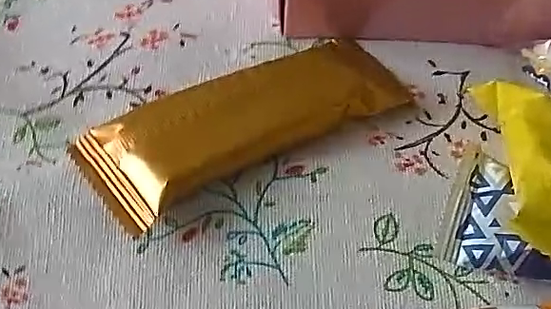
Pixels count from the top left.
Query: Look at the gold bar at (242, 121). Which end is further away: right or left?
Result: The right end
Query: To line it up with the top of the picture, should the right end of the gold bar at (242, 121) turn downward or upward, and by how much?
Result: Turn it downward by 22 degrees
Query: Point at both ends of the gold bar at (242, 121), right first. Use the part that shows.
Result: (403, 64) and (85, 190)
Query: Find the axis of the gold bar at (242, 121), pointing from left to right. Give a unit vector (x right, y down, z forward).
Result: x=0.86, y=-0.36, z=0.37
